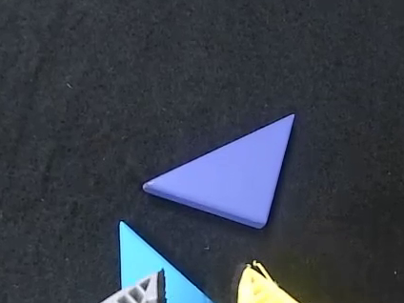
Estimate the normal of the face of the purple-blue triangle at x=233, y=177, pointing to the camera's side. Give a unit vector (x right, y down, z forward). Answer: [0.10, -0.38, -0.92]
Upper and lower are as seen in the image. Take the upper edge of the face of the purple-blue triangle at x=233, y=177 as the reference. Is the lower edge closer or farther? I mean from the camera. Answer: Closer.
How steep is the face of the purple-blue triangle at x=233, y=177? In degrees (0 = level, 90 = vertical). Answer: 1°.
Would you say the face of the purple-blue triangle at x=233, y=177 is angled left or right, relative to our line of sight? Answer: Right.
